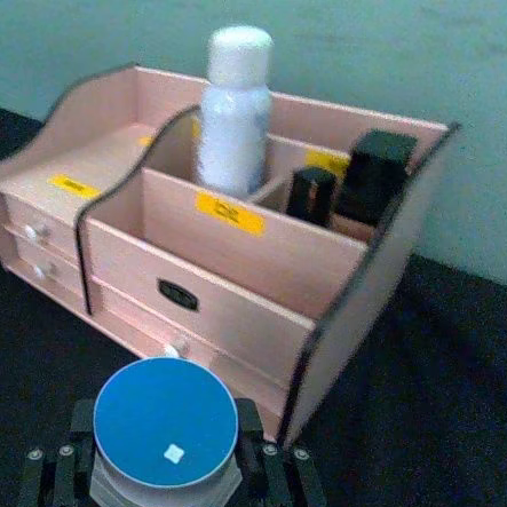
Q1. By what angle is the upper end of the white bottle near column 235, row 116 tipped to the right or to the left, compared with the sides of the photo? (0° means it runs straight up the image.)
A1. Right by 7°

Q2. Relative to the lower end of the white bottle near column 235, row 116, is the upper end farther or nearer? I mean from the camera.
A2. Nearer

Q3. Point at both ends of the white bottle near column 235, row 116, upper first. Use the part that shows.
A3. column 245, row 26 and column 226, row 196

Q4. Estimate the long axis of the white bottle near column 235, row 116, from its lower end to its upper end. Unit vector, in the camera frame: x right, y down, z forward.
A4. [0.13, -0.85, -0.51]

